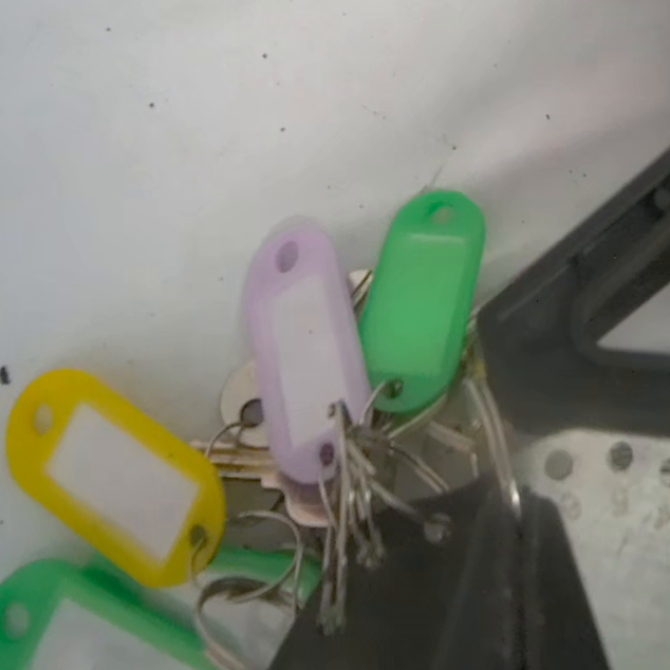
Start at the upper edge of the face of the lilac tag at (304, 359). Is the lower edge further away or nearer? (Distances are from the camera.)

nearer

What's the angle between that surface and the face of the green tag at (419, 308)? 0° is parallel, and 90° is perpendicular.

11 degrees

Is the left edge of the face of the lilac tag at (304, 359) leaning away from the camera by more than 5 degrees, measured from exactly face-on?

yes

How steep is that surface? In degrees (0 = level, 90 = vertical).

17 degrees

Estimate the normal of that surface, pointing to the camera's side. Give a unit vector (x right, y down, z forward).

(-0.32, -0.18, -0.93)

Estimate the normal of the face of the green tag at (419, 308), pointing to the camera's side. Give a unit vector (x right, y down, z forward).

(-0.18, -0.33, -0.93)

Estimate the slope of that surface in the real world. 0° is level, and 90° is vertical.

17 degrees

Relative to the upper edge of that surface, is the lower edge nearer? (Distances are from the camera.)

yes

